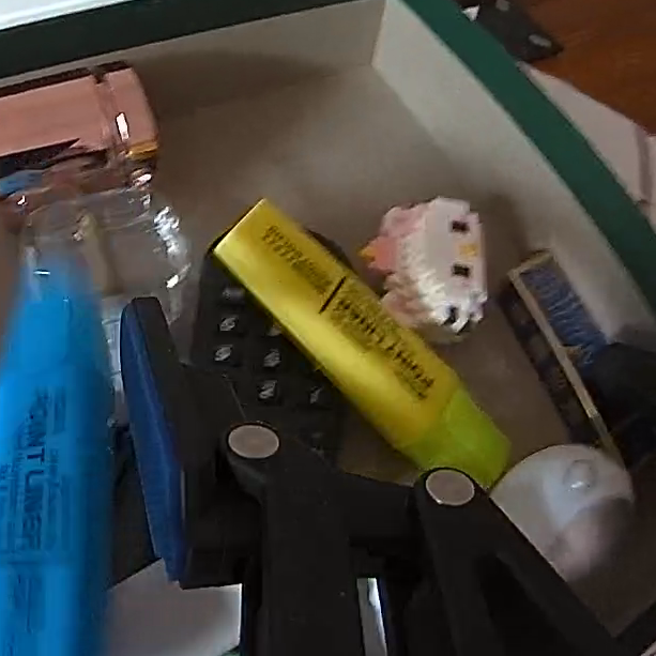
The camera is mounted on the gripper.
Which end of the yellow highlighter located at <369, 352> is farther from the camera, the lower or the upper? The lower end.
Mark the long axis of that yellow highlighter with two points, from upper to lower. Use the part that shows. <238, 221> and <493, 484>
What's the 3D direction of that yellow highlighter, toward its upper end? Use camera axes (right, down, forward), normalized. x=-0.70, y=-0.70, z=-0.13
